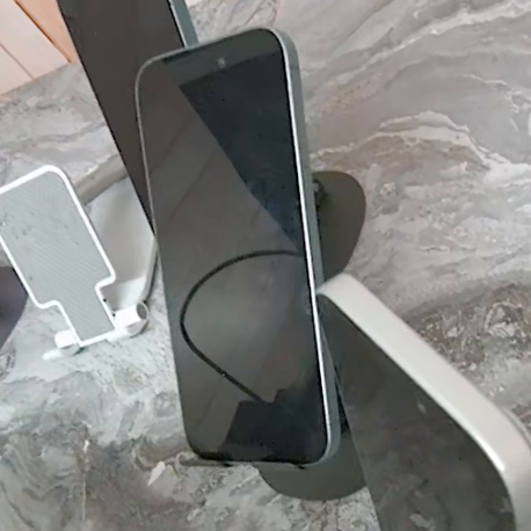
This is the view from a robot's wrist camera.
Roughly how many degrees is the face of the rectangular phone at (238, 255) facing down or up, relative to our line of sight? 4 degrees down
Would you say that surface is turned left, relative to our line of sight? Yes
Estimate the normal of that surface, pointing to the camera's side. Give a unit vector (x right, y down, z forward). [-0.58, 0.07, -0.81]
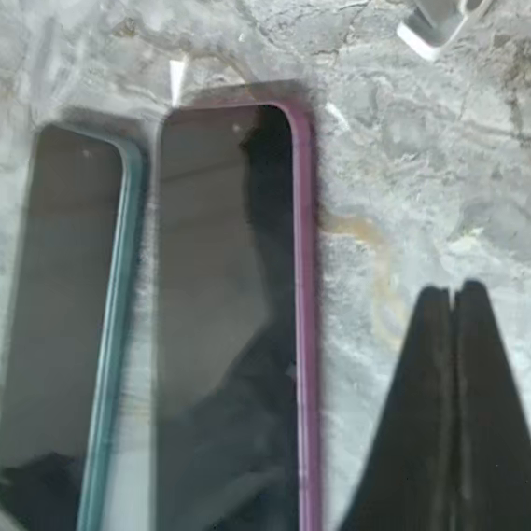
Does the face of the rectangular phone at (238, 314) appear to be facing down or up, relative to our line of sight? Down
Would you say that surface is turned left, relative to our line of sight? Yes
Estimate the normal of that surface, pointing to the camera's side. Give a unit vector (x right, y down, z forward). [-0.70, 0.21, -0.68]
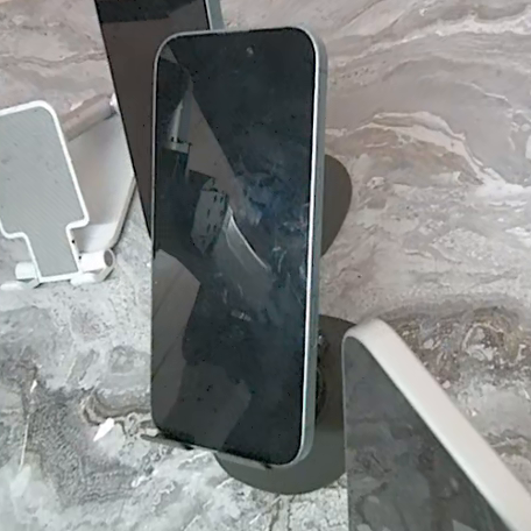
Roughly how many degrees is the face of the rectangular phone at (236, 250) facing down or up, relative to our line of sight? 2 degrees down
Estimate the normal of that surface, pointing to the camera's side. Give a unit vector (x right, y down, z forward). [-0.52, 0.05, -0.85]
